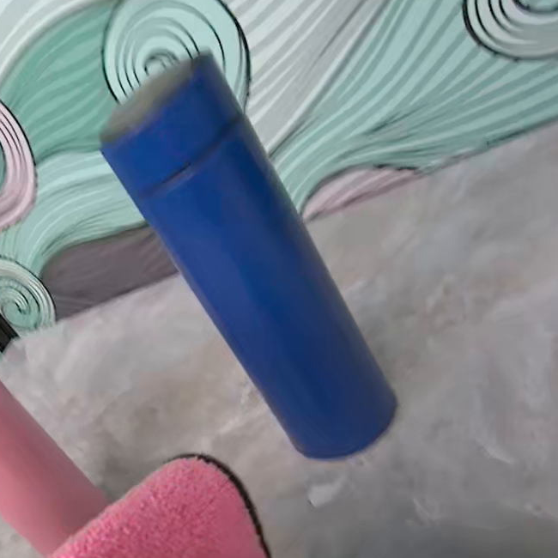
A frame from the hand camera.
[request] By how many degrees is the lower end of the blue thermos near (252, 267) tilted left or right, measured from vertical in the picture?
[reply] 30° right
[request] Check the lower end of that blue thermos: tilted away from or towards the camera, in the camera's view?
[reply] Away from the camera
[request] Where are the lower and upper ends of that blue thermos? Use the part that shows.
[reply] (360, 451) and (145, 83)
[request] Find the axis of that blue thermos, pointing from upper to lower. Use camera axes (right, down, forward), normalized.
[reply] (0.45, 0.76, 0.47)
